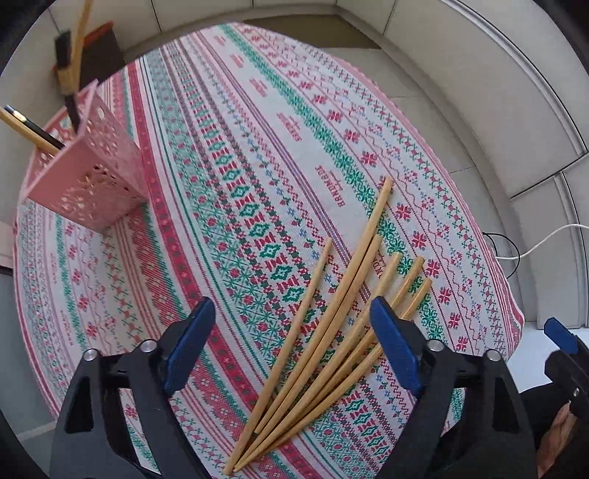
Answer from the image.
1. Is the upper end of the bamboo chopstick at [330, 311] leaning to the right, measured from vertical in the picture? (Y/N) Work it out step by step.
Ends: upper [390, 178]; lower [255, 433]
Result: Y
